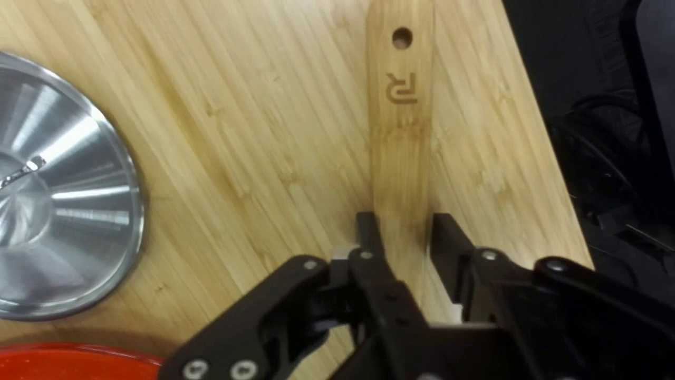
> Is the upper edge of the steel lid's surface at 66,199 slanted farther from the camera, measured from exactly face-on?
No
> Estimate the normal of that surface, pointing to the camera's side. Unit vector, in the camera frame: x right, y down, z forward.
x=0.03, y=0.26, z=-0.97
